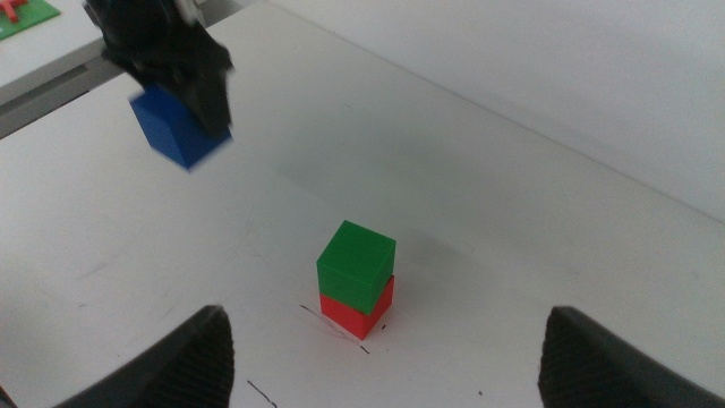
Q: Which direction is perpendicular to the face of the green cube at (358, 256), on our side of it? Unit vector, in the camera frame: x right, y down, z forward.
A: x=0.02, y=-0.59, z=-0.80
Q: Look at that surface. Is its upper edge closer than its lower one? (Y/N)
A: N
